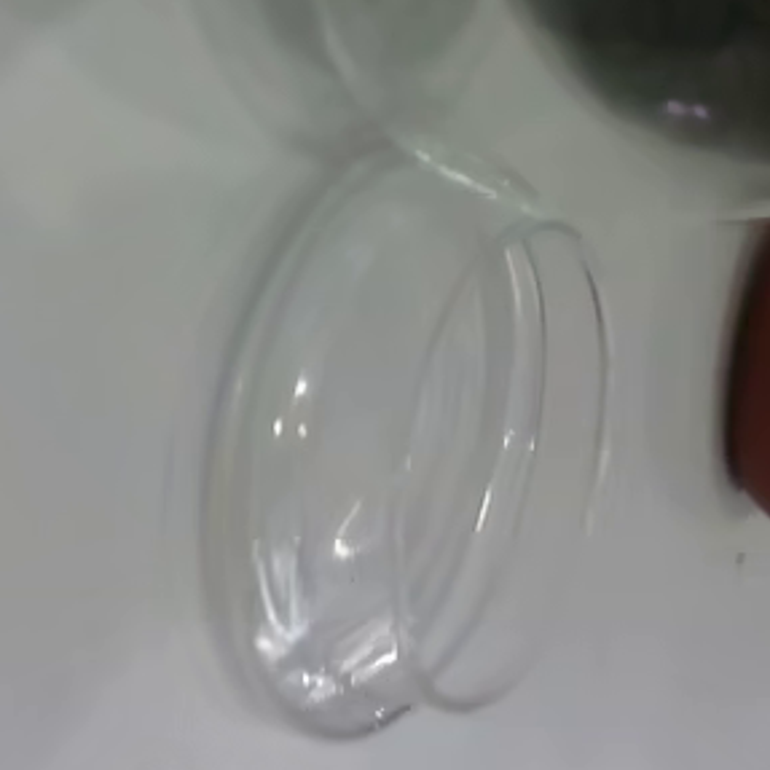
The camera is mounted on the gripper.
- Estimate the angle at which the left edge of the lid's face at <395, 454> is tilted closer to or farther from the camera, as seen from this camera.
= 61° closer
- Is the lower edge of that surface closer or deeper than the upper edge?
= Deeper
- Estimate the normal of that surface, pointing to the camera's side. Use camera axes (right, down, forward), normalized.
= (0.85, 0.20, -0.49)
